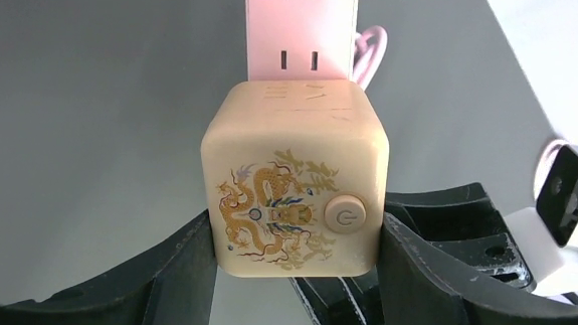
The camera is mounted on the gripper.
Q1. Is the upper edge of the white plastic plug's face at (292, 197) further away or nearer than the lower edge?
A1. nearer

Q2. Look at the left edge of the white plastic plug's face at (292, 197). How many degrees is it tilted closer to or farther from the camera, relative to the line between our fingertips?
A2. 2 deg closer

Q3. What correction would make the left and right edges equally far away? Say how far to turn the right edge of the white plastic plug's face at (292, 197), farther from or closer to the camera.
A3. turn it 1 deg closer to the camera

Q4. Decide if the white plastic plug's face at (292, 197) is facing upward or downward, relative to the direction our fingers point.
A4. up

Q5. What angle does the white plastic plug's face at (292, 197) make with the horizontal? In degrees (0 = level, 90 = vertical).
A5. 37 deg

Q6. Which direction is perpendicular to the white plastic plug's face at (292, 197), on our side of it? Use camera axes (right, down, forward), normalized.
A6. (0.00, 0.39, -0.92)

